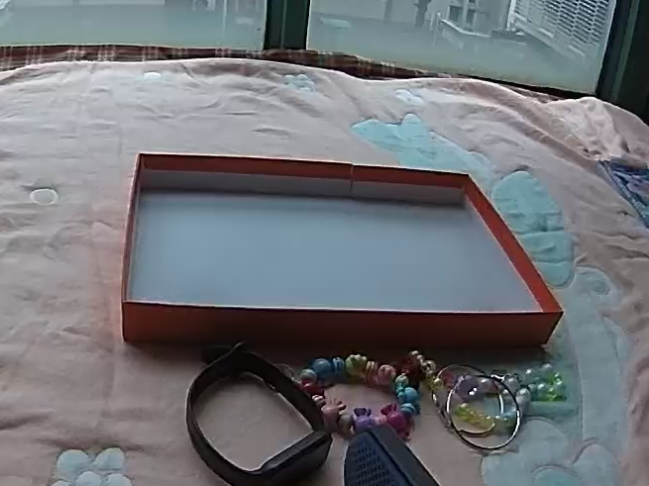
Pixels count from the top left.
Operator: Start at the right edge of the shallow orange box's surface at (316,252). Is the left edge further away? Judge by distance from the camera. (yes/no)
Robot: no
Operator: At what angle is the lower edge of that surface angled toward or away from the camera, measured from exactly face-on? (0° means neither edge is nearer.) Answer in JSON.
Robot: {"direction": "toward", "degrees": 55}
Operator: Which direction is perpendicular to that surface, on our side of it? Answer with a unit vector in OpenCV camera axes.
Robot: (0.18, -0.81, -0.55)
